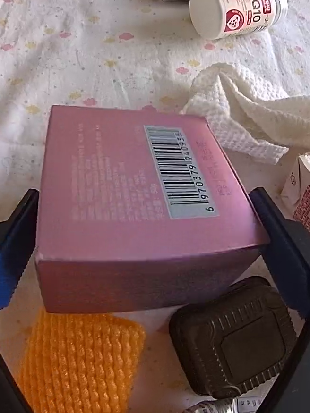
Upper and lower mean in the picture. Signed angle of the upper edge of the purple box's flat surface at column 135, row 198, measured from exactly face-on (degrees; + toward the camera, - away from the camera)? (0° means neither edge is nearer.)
-41
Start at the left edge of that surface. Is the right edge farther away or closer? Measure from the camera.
farther away
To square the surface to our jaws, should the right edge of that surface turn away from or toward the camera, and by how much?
turn it 8 degrees toward the camera
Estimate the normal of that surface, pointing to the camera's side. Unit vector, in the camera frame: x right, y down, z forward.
x=0.19, y=-0.62, z=-0.76
